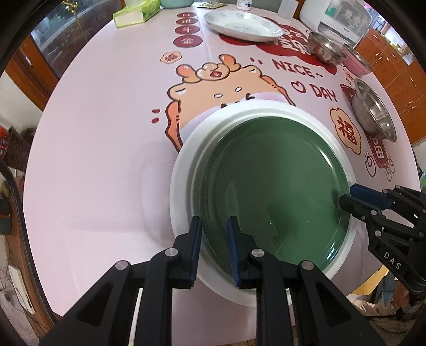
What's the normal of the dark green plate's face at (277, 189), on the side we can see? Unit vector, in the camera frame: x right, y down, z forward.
[0.08, -0.25, -0.96]
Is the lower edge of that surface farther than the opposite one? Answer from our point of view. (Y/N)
N
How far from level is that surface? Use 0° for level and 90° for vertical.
2 deg
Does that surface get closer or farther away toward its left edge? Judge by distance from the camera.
closer
